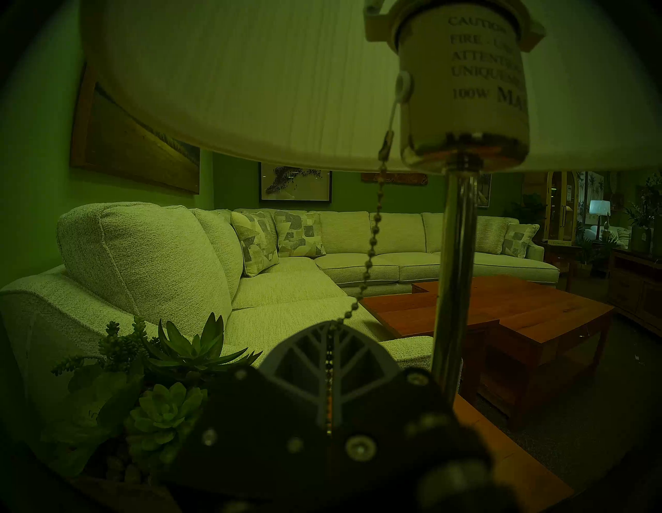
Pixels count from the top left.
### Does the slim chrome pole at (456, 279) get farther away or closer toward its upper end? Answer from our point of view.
Closer.

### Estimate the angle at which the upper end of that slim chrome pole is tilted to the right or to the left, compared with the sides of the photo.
Right by 6 deg.

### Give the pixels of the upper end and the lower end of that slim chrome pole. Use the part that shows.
(464, 155) and (439, 403)

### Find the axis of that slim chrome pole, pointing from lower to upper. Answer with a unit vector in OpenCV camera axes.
[0.02, -0.99, -0.13]

